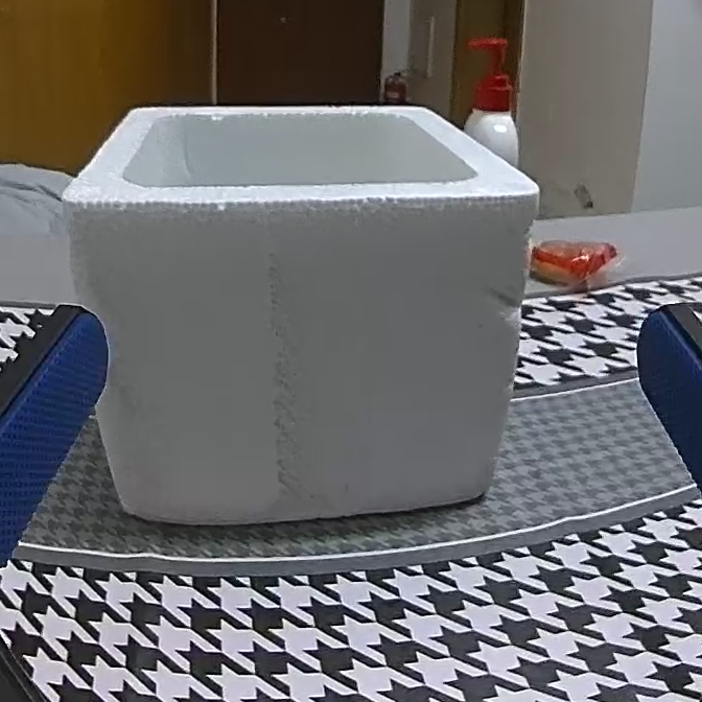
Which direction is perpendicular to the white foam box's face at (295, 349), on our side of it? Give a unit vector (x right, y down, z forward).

(0.18, 0.53, -0.83)

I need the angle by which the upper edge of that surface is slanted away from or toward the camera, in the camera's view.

32° toward

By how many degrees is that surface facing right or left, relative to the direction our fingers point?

11° right

